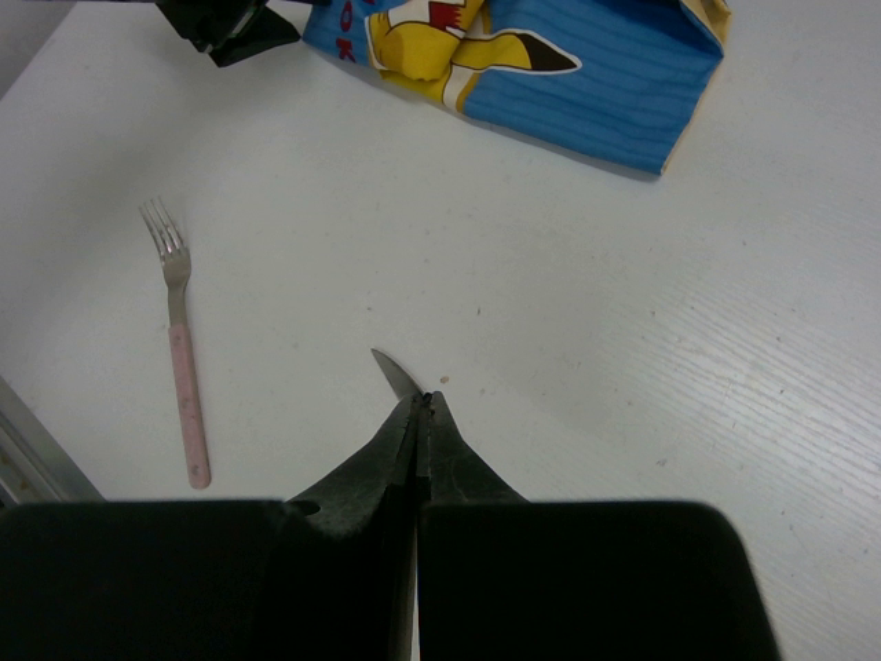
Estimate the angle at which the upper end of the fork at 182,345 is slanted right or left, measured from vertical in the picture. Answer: 6 degrees left
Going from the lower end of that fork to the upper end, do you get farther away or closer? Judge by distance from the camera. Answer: Farther away
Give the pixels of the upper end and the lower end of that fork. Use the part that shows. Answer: 167,198 and 199,490
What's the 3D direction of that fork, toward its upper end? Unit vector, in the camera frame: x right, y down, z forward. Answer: (-0.26, -0.91, 0.33)
